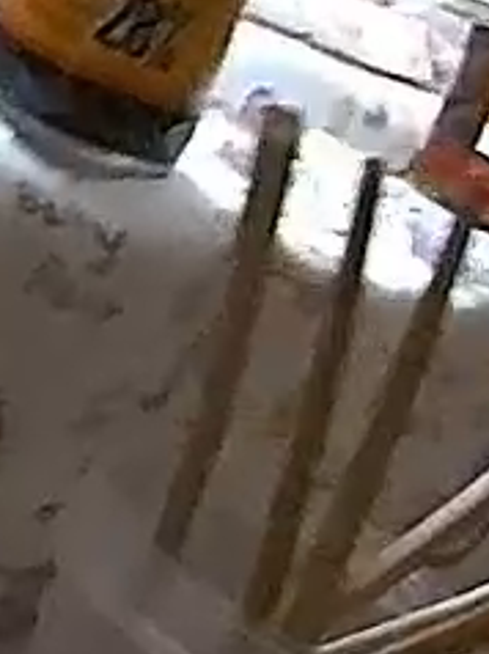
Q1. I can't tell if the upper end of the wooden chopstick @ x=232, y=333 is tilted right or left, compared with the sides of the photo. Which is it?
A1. right

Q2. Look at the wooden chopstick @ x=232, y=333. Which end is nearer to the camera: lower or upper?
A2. the upper end

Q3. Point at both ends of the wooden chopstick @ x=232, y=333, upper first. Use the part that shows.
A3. x=284, y=107 and x=167, y=555

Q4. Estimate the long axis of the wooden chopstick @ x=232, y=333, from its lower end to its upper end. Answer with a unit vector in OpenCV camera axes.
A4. [0.18, -0.66, -0.73]

